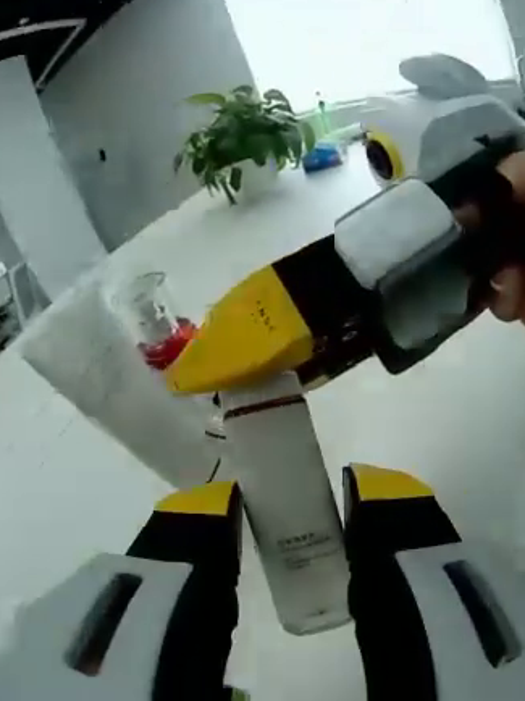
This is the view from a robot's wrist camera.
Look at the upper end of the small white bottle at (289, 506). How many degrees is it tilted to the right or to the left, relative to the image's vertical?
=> 14 degrees to the left
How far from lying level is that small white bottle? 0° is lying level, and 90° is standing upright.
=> 39 degrees
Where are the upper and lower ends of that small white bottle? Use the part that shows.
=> (260, 378) and (323, 630)
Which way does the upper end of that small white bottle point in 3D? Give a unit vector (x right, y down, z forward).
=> [-0.20, -0.96, 0.22]
